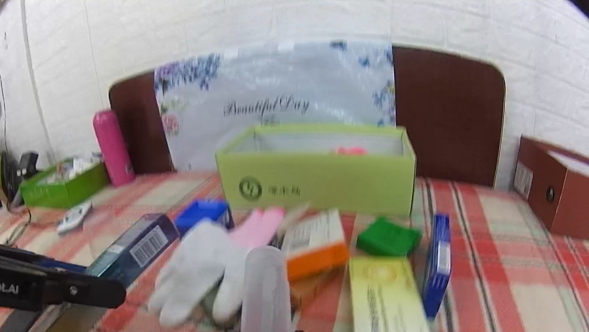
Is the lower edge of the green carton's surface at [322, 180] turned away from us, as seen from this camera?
yes

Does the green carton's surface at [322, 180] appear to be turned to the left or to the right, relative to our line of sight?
left

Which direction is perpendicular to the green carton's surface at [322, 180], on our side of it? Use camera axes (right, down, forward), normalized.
x=-0.23, y=0.38, z=-0.89

